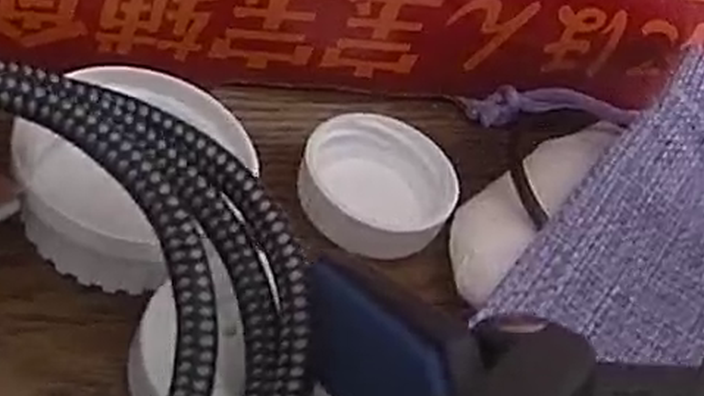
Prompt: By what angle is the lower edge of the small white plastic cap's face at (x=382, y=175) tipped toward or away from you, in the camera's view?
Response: 43 deg toward

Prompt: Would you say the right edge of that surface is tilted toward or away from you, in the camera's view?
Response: Away

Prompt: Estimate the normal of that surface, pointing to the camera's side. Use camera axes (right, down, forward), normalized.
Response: x=0.30, y=-0.63, z=-0.72

